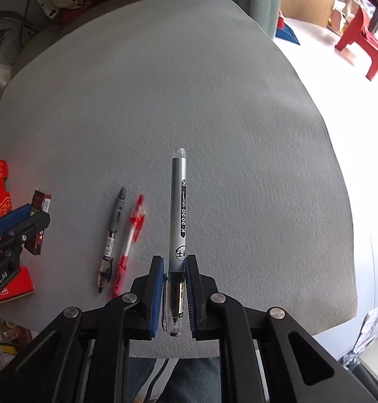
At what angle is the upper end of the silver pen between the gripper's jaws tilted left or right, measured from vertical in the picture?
2 deg right.

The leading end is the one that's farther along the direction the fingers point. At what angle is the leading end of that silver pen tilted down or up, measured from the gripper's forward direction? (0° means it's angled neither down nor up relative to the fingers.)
71 deg up.

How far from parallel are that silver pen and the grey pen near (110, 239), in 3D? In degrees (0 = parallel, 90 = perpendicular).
14 deg.

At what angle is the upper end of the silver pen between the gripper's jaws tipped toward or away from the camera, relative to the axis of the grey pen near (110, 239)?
5 deg away from the camera.

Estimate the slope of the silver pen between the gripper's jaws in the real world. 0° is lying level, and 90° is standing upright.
0 deg.

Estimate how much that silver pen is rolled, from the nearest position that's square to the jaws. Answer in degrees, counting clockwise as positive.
2

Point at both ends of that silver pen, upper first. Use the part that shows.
(179, 148) and (174, 336)

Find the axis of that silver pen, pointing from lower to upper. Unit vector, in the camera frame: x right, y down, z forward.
(0.02, -0.99, 0.12)

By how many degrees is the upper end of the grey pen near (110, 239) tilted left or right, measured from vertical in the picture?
11 deg right.

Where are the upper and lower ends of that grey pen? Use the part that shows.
(122, 186) and (101, 293)

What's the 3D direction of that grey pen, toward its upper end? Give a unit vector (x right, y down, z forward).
(0.24, -0.97, 0.04)

